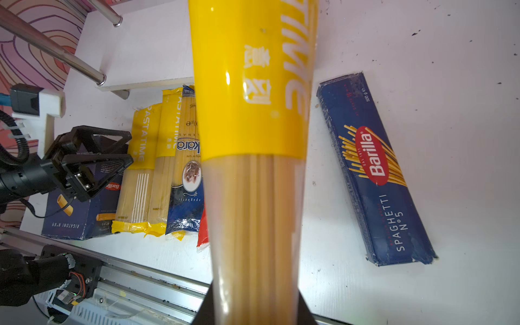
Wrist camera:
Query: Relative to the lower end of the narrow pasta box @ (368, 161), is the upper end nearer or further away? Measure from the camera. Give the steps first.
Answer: Ends: upper (338, 73); lower (404, 264)
Axis, lower to upper (right, down, forward): [-0.19, -0.95, 0.26]
Result: Further away.
